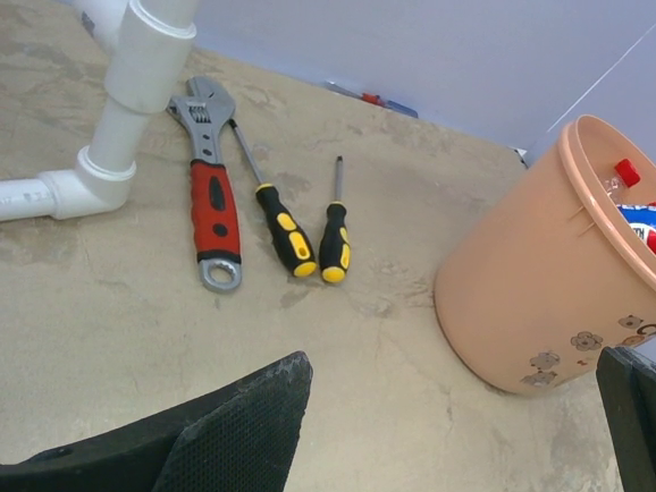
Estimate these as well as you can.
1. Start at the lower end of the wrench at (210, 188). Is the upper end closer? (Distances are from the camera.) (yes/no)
no
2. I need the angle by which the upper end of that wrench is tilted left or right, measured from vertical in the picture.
7° left
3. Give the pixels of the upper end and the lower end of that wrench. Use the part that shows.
(197, 75) and (223, 292)
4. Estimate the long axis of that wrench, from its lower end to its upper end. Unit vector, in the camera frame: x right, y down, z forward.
[-0.19, -0.80, 0.58]
